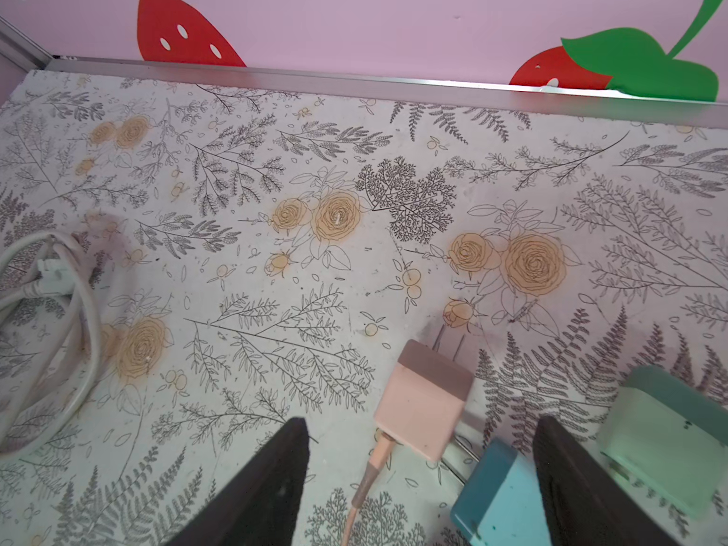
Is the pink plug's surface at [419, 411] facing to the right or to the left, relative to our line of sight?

Left.

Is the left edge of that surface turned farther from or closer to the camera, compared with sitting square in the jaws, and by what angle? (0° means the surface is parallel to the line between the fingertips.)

Farther by 12 deg.

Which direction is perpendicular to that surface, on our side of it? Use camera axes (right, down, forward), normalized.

x=-0.37, y=-0.21, z=-0.90

